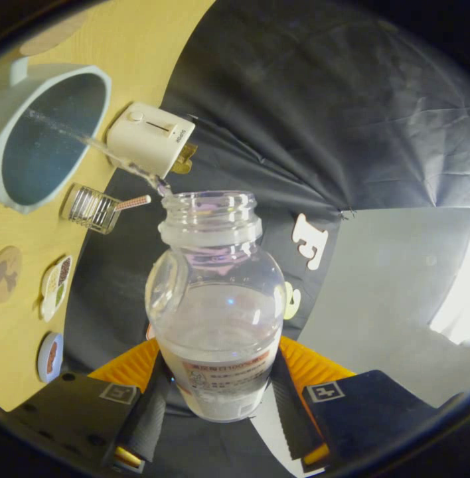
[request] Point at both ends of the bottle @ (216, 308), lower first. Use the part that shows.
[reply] (228, 422) and (208, 191)
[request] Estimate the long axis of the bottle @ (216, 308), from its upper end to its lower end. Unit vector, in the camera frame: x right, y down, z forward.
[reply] (0.05, 1.00, 0.01)
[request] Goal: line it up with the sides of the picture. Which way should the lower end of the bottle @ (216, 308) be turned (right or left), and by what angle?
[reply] turn it 5° left
